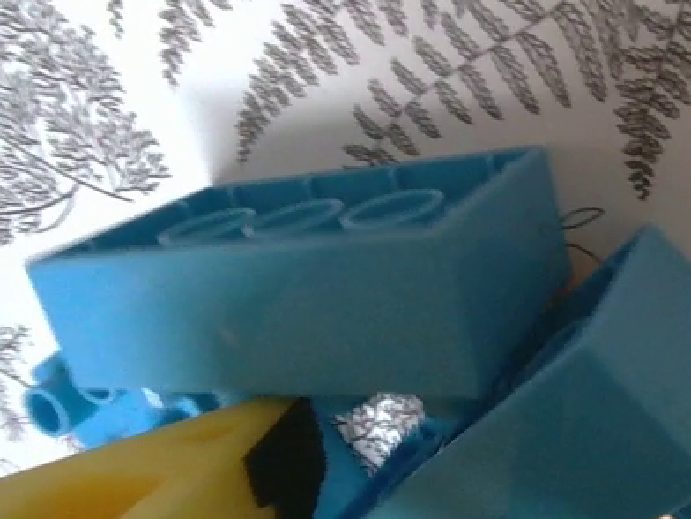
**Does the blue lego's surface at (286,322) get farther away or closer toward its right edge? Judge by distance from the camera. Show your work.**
Normal (right, down, forward): [-0.54, 0.36, -0.76]
Result: closer

